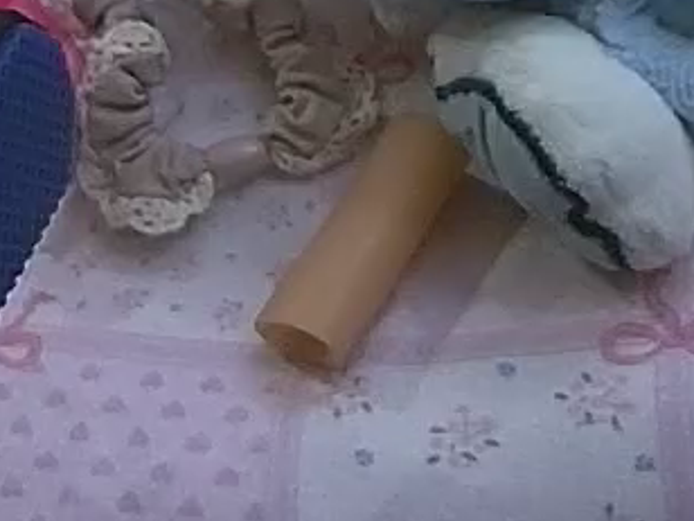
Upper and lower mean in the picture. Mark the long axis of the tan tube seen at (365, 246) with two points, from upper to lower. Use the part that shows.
(444, 127) and (285, 363)
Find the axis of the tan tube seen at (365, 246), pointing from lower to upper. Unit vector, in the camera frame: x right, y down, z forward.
(0.52, -0.78, 0.35)
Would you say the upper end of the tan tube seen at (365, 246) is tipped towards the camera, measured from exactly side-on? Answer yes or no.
No
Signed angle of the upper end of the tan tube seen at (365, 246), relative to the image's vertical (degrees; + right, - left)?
34
